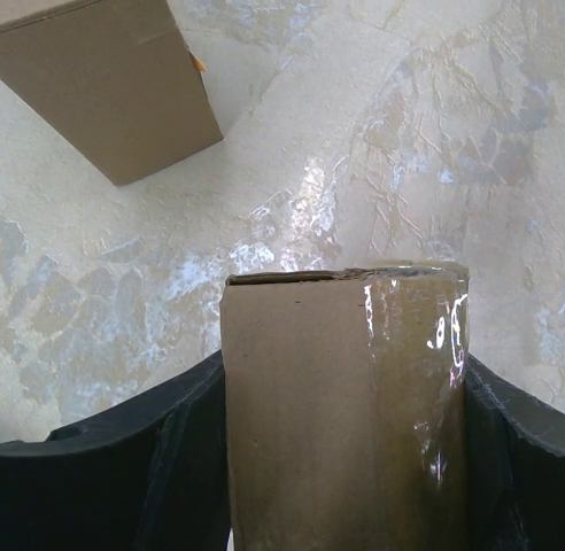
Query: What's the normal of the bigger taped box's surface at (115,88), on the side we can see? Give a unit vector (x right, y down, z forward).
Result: (0.46, 0.85, -0.26)
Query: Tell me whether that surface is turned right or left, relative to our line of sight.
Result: Right
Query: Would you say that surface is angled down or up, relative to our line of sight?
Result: Down
